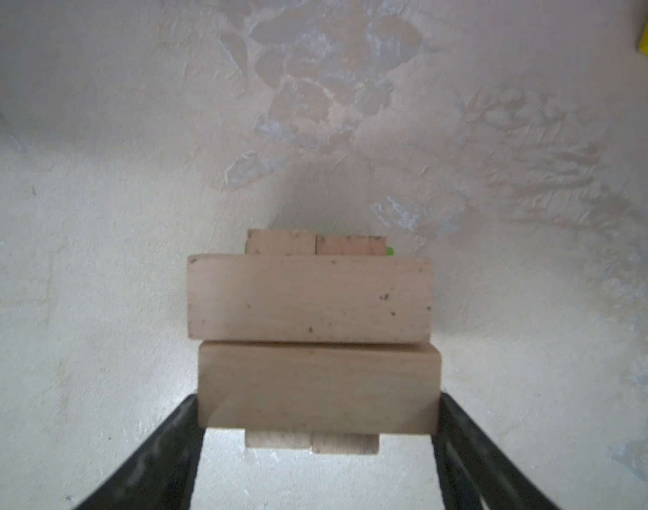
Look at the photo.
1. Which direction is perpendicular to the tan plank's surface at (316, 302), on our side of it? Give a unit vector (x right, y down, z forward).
x=0.01, y=0.05, z=-1.00
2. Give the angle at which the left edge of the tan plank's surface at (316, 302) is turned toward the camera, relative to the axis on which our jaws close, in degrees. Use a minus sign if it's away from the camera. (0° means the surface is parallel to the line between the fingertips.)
-1
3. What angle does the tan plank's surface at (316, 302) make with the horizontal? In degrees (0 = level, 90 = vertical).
1 deg.
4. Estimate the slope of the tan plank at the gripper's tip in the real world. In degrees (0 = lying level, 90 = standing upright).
0 deg.
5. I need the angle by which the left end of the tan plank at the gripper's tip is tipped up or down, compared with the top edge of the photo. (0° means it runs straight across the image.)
Up by 1 deg.
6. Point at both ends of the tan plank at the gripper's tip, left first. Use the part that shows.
(184, 299) and (433, 301)
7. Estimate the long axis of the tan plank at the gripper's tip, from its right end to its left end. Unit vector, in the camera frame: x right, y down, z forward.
x=-1.00, y=-0.01, z=-0.01
